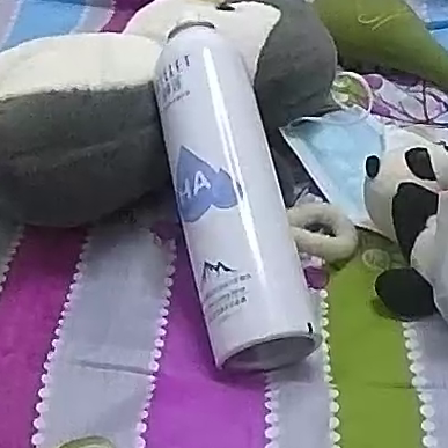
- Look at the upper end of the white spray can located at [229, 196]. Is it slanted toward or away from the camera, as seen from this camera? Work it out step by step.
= Ends: upper [191, 22]; lower [274, 369]
Axis, lower to upper (right, down, forward): [-0.21, -0.87, 0.45]
Result: Away
